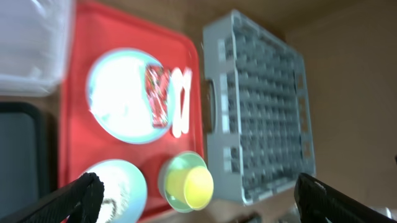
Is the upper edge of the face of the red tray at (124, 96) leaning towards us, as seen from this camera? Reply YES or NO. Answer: NO
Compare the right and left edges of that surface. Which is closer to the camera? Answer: left
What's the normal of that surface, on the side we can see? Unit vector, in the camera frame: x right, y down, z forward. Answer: x=0.66, y=-0.13, z=-0.74
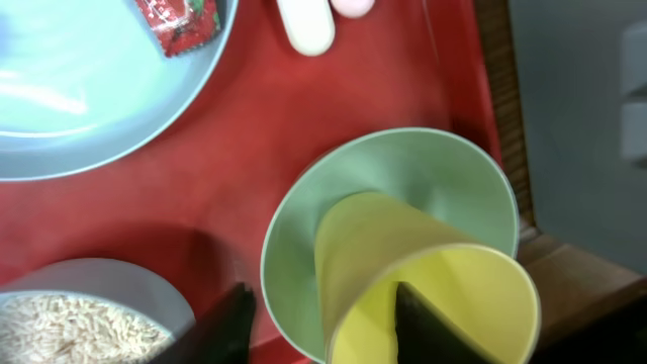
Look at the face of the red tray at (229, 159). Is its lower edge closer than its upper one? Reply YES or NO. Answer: NO
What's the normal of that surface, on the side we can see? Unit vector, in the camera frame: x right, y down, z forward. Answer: x=0.19, y=0.28, z=-0.94
